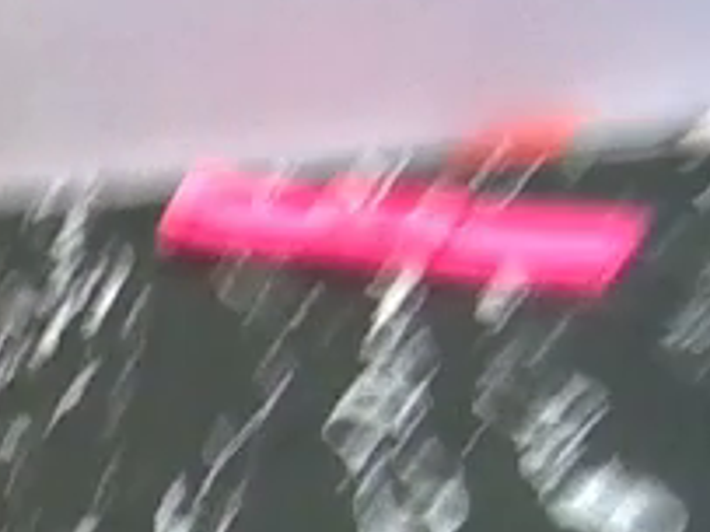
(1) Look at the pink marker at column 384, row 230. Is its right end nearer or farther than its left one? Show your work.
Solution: Ends: right column 640, row 257; left column 161, row 206
Axis, left to right (right, down, forward): [0.96, 0.15, -0.23]
Result: Nearer.
